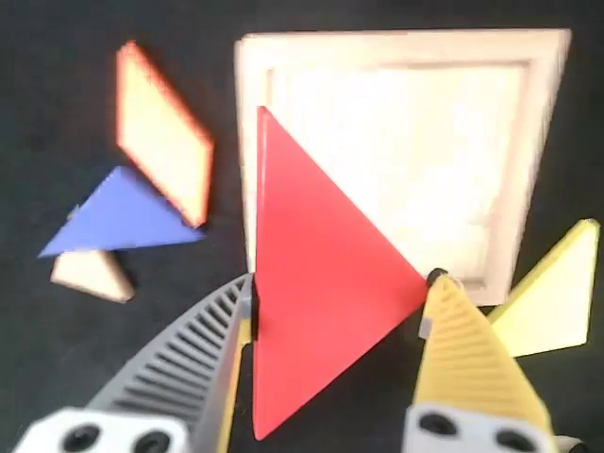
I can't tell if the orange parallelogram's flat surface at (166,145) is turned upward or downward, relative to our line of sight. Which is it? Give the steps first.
Normal (right, down, forward): (-0.05, 0.35, -0.94)
Result: down
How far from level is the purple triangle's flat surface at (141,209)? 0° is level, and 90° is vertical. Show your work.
Normal (right, down, forward): (0.18, 0.30, -0.94)
Up: (0.03, 0.38, -0.92)
Result: 9°
